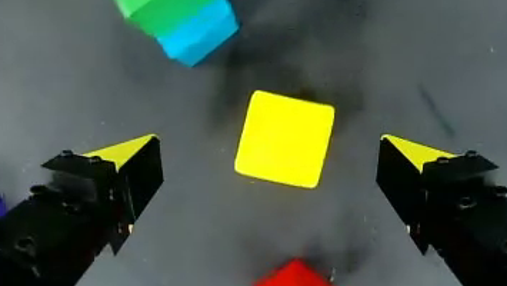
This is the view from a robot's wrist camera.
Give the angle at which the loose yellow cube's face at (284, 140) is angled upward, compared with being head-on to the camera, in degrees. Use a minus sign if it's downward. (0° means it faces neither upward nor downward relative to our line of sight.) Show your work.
Normal (right, down, forward): (-0.06, 0.13, -0.99)
Result: -7
